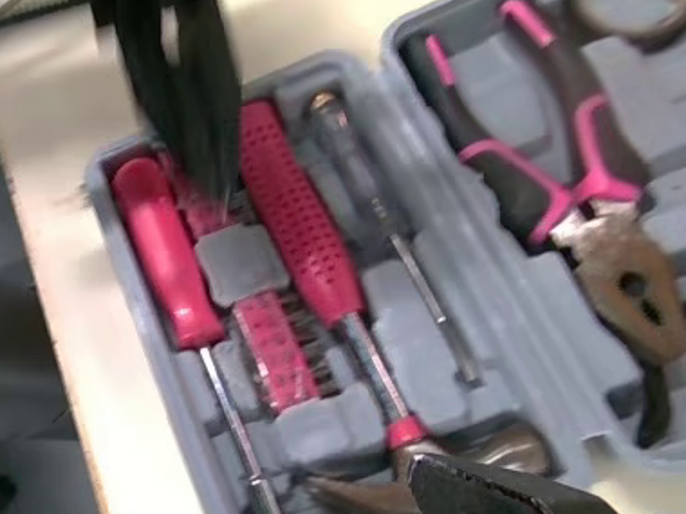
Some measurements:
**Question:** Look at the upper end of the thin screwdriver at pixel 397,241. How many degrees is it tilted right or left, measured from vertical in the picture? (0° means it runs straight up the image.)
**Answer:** 30° left

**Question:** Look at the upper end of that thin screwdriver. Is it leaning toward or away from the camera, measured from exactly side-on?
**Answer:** Away

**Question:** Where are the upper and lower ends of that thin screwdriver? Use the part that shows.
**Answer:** 313,98 and 479,384

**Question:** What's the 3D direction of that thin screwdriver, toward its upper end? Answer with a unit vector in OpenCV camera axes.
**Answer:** [-0.42, -0.77, 0.48]

